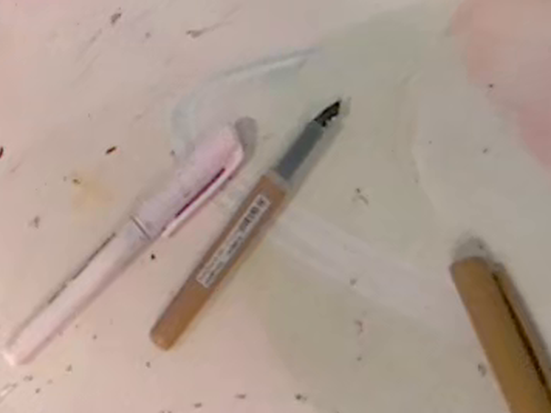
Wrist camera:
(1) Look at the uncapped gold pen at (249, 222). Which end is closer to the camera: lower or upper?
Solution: The lower end
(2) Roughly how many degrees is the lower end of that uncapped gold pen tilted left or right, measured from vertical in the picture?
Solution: Left by 37 degrees
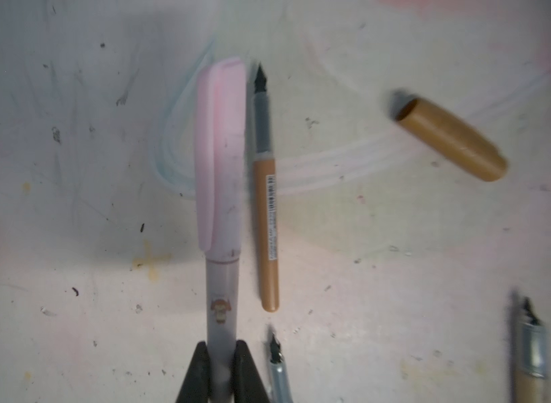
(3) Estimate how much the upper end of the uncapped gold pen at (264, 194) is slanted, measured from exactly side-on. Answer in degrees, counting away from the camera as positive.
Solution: -3
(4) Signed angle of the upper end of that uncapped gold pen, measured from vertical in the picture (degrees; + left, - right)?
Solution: 2
